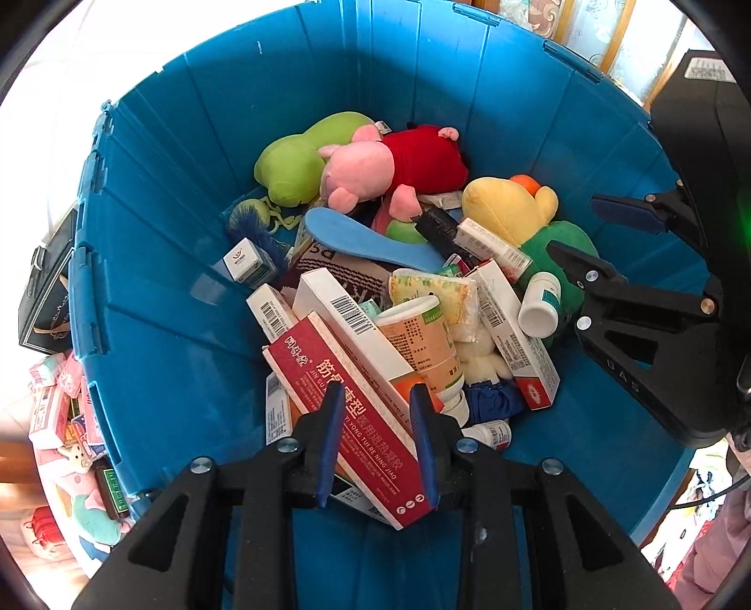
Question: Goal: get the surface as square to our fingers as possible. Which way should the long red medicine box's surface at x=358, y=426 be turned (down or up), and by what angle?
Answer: turn it down by 28°

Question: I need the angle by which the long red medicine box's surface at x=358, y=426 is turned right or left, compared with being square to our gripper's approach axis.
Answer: left by 7°

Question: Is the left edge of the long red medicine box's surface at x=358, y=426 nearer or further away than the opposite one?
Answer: further away

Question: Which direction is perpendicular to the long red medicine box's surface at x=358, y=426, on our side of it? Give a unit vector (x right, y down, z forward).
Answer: [-0.09, -0.26, -0.96]

